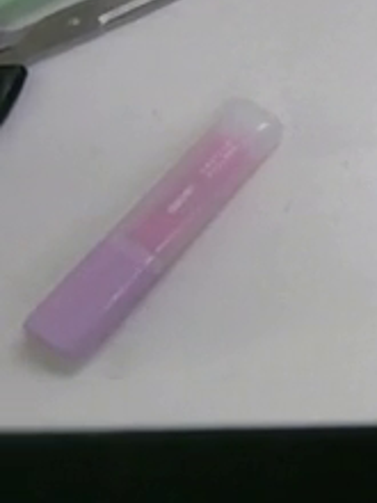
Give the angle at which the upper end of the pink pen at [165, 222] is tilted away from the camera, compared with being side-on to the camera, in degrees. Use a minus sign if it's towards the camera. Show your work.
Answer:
Ends: upper [264, 110]; lower [53, 348]
Axis, lower to upper (right, down, forward): x=0.59, y=-0.80, z=0.10
Result: 7
